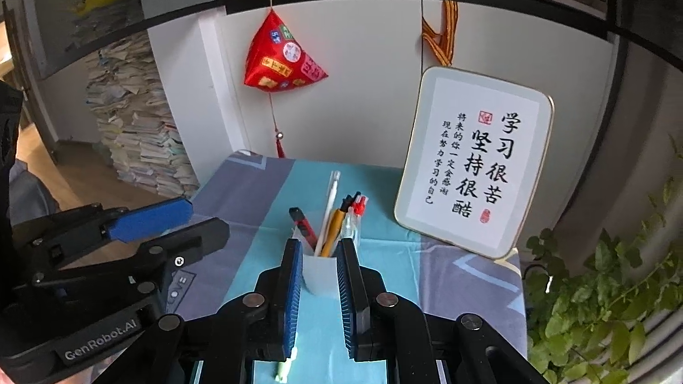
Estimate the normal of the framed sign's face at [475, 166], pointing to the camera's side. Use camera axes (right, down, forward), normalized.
[-0.50, 0.21, -0.84]
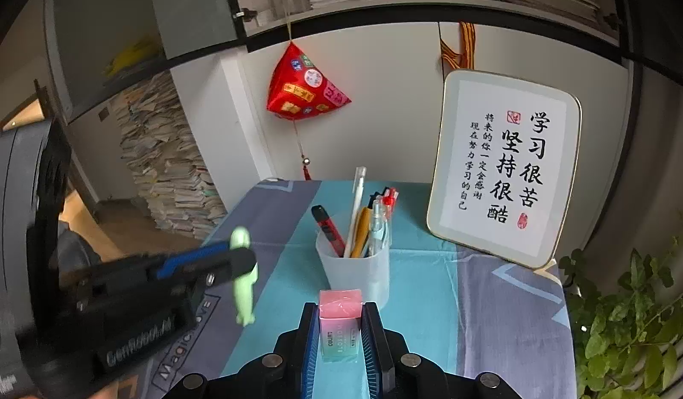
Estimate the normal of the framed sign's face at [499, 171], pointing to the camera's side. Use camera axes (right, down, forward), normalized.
[-0.59, 0.13, -0.80]
